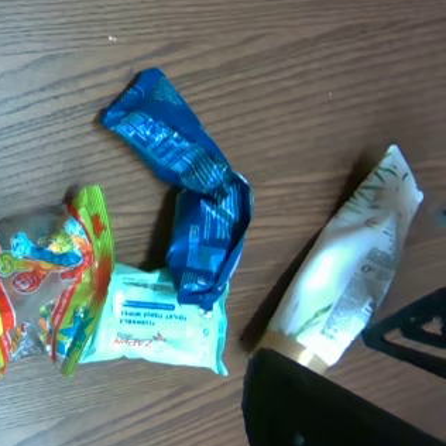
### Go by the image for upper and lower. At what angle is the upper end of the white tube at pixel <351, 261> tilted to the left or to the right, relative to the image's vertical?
27° right

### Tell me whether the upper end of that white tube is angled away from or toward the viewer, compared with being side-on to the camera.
away

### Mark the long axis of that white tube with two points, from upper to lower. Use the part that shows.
<408, 149> and <299, 365>

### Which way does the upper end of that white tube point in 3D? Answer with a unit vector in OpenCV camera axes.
x=0.43, y=-0.80, z=0.43

